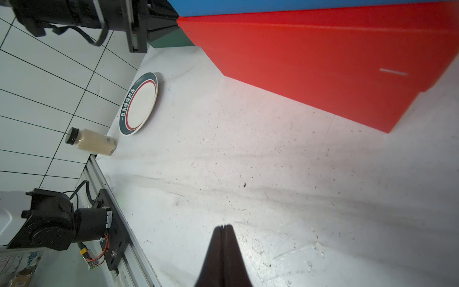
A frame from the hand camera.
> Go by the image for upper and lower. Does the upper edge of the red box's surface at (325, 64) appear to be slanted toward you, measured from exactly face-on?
Yep
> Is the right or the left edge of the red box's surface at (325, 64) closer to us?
Right
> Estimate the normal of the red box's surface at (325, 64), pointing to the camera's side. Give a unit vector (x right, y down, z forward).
[-0.53, 0.85, 0.04]
